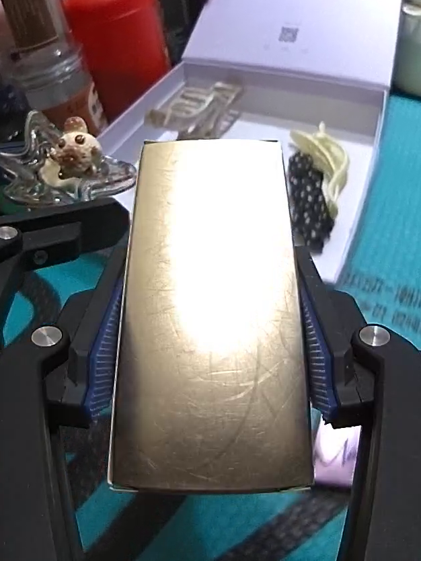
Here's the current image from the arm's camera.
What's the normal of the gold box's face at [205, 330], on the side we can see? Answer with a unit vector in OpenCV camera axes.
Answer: (-0.06, -0.39, -0.92)
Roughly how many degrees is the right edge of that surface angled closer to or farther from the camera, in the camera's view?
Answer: 4° closer to the camera
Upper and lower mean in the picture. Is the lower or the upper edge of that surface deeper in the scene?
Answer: the upper edge
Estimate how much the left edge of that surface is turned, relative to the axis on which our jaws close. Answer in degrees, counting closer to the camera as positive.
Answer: -4
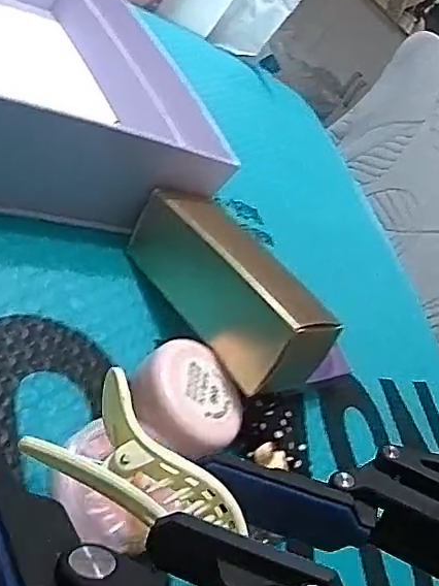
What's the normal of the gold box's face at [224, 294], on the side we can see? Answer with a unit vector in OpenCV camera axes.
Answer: (-0.61, -0.01, -0.79)
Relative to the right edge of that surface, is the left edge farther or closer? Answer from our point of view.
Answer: farther
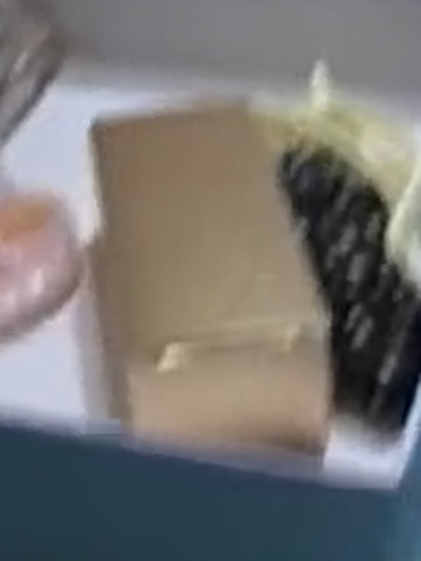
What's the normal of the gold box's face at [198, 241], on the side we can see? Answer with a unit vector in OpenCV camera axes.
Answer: (-0.09, -0.78, -0.62)
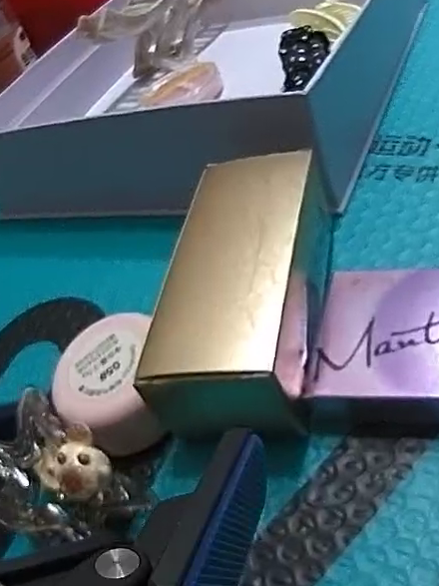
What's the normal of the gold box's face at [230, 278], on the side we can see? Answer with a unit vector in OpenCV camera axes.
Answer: (-0.37, -0.64, -0.67)
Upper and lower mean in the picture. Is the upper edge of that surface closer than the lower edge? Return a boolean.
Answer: false
